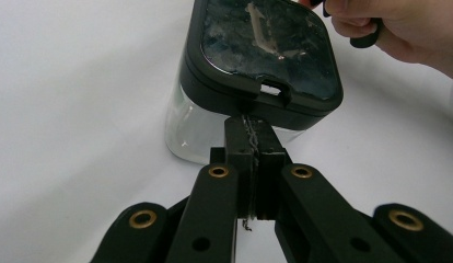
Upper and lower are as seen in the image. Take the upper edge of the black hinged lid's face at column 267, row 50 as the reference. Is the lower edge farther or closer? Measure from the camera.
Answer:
Closer
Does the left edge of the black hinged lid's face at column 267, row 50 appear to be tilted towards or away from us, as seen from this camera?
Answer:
Towards us
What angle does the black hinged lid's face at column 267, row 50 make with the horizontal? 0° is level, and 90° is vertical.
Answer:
3 deg
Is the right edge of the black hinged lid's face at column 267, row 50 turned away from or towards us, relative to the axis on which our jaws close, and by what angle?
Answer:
15 deg away from us
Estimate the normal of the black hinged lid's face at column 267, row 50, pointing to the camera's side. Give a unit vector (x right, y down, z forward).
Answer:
x=0.29, y=-0.44, z=-0.85
